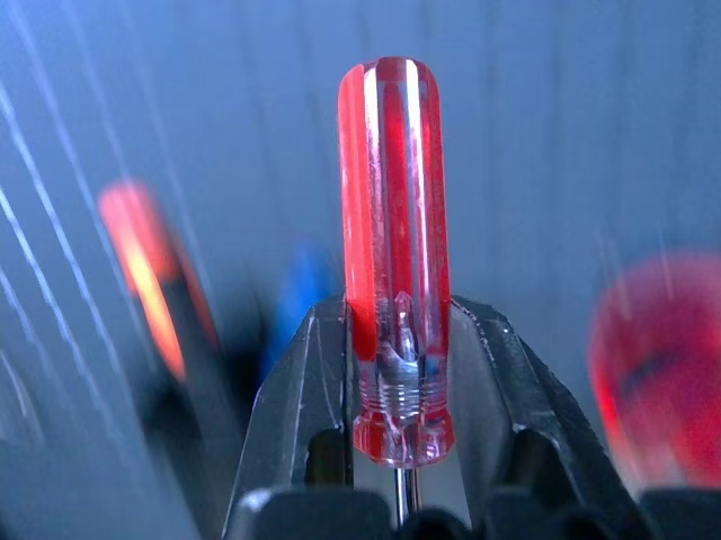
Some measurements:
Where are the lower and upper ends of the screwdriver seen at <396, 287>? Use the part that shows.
<411, 524> and <382, 57>
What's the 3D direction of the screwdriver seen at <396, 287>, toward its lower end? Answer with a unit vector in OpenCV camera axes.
[0.07, 1.00, 0.06]
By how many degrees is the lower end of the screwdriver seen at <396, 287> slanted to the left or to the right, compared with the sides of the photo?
Right by 4°.
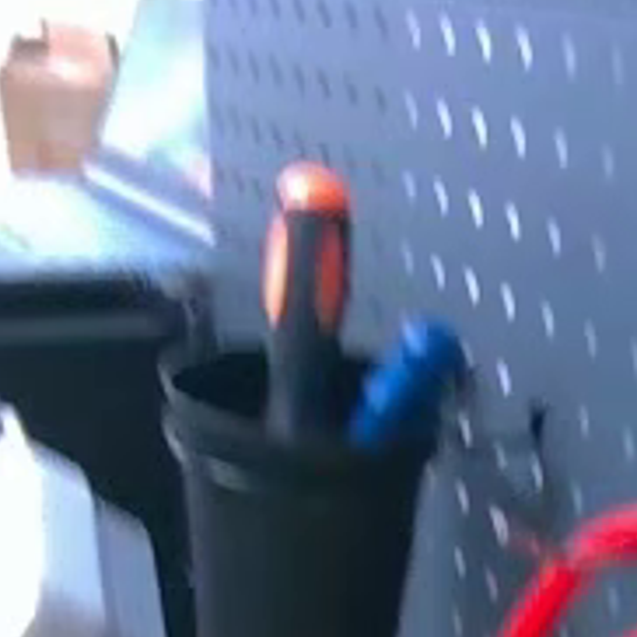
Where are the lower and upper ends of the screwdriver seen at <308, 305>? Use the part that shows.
<302, 440> and <314, 163>
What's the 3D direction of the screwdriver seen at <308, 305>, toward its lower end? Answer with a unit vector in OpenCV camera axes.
[-0.07, 0.99, -0.10]
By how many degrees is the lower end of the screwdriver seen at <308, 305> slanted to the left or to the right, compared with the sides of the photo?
Left by 2°.
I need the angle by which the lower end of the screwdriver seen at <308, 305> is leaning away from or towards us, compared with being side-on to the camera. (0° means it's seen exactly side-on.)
Towards by 6°.
